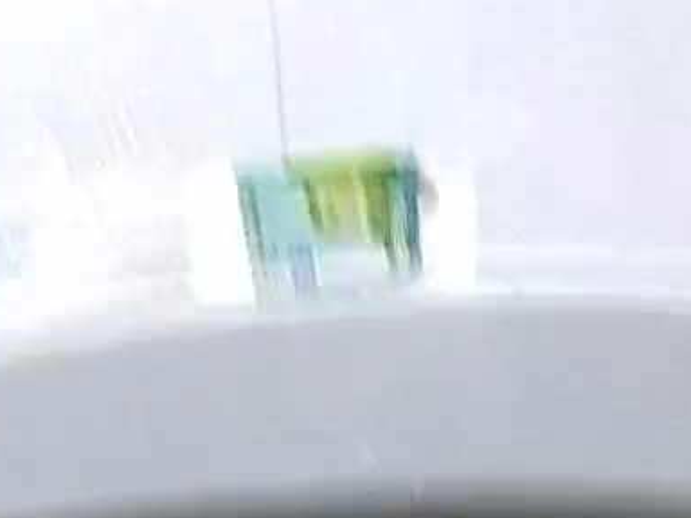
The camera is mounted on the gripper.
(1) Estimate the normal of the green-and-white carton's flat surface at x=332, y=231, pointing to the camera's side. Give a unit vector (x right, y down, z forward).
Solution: x=0.54, y=0.01, z=-0.84
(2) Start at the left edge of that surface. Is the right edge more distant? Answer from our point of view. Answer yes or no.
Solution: Yes.
